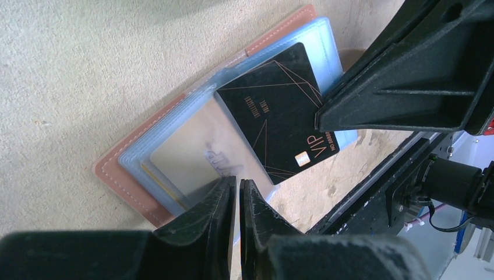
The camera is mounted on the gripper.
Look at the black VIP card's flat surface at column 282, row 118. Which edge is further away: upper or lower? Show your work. Normal (right, down, forward): x=0.14, y=0.50, z=-0.86
Result: Lower.
